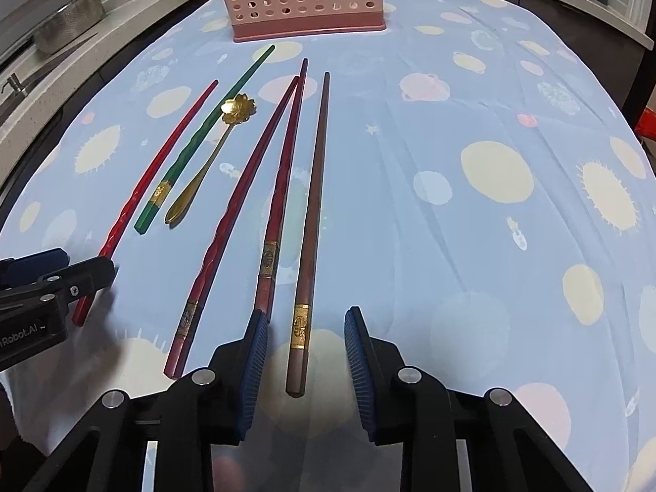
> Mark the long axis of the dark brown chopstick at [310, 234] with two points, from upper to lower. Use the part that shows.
[327, 72] and [293, 397]
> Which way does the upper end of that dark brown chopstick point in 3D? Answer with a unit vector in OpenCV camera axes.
(0.06, -0.87, 0.49)
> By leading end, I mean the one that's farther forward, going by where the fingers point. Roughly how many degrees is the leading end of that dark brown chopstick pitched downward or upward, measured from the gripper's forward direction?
upward by 45°
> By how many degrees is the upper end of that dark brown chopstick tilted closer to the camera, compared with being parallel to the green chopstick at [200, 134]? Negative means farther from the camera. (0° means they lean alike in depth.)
-3
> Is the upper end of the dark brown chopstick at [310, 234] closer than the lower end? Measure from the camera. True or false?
false
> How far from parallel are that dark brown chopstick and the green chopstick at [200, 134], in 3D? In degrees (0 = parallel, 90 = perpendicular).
11°
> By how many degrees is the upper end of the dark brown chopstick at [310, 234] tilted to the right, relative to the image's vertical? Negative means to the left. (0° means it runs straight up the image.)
6
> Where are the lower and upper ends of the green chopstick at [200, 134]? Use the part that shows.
[138, 232] and [274, 45]
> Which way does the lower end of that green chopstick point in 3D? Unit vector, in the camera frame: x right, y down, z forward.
(-0.25, 0.85, -0.47)
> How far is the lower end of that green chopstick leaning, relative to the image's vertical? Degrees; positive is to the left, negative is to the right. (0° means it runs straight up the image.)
36
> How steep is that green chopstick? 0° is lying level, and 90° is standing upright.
1°
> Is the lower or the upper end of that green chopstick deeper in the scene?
the upper end
